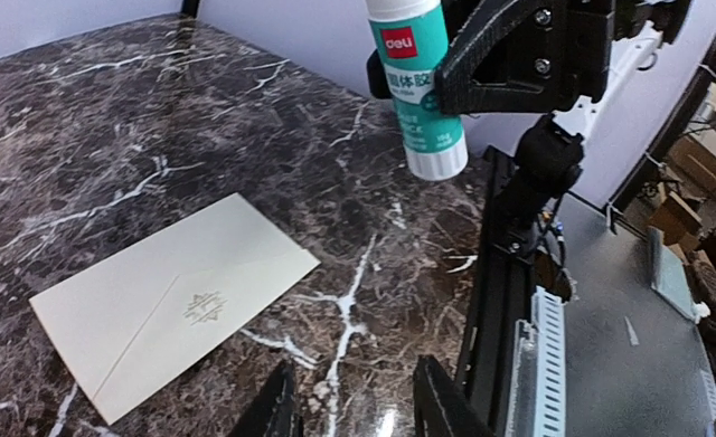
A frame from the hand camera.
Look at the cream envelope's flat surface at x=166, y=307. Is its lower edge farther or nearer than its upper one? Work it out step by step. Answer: Normal (right, down, forward): x=0.34, y=-0.69, z=-0.64
Result: nearer
